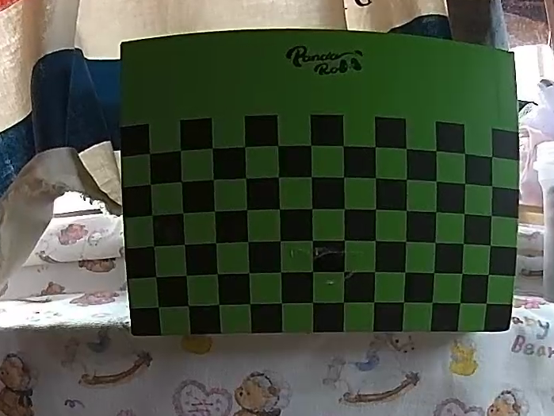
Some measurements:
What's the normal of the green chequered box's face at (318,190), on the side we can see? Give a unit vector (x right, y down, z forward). x=0.01, y=0.02, z=-1.00
